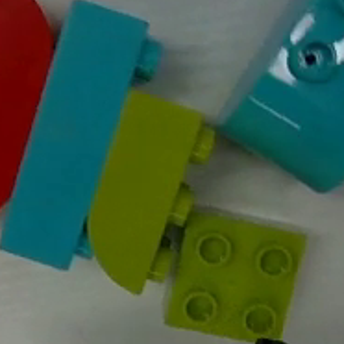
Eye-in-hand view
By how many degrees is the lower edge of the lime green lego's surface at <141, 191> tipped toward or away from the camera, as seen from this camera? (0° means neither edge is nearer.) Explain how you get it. Normal (right, down, forward): x=0.02, y=0.08, z=-1.00
Result: Away by 6 deg
